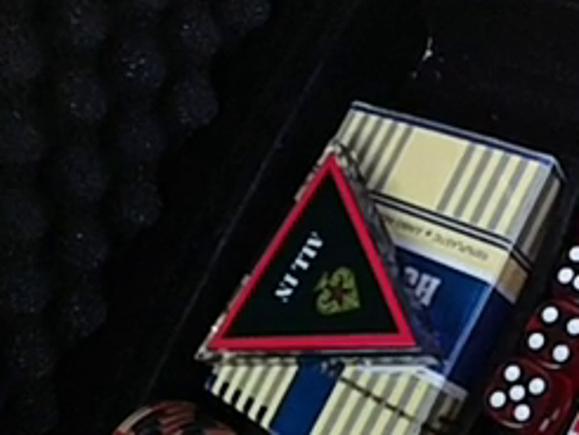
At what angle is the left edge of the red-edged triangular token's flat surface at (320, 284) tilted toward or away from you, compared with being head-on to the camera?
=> Away by 34°.
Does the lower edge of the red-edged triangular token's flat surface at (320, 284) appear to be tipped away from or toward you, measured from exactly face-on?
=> Toward.
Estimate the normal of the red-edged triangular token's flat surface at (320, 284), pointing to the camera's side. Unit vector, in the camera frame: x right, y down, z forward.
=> x=-0.56, y=-0.40, z=-0.73
